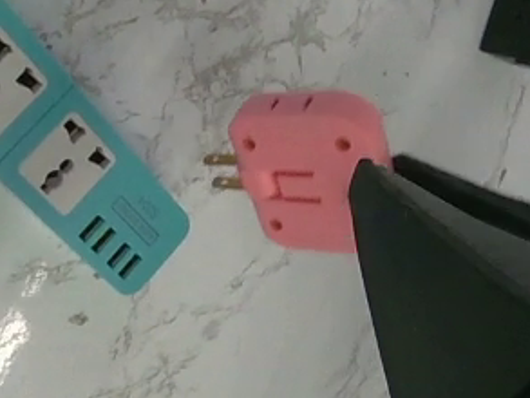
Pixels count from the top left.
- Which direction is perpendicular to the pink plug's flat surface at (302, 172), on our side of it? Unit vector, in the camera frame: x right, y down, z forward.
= [-0.38, 0.60, -0.70]
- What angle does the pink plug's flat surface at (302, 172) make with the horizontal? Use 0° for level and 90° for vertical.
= 65°
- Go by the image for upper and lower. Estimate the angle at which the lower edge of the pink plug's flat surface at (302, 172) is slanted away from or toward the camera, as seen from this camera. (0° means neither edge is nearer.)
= Away from the camera by 38°
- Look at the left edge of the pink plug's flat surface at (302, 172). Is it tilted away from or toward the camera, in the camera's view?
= Away from the camera
